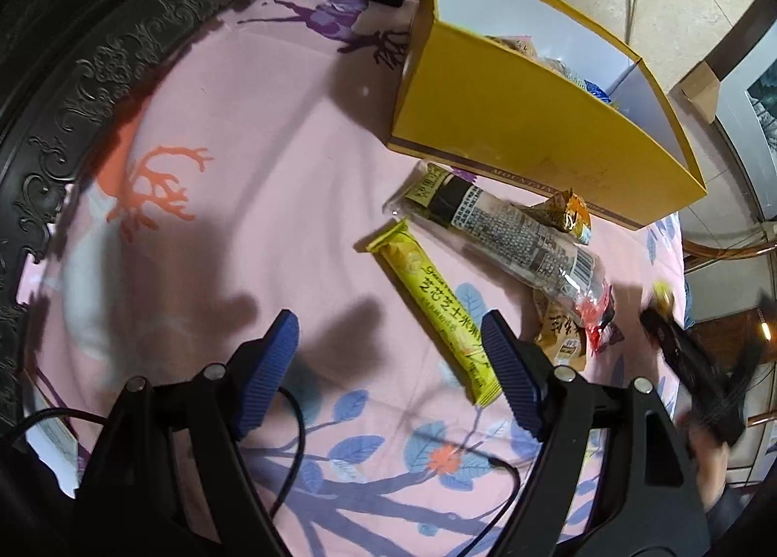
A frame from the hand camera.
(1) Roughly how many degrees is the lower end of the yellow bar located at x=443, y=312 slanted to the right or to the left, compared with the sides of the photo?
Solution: 32 degrees right
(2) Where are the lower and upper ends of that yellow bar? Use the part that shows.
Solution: x=498, y=399 and x=387, y=224
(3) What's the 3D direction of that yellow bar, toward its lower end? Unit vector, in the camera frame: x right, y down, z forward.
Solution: x=0.53, y=0.85, z=-0.06
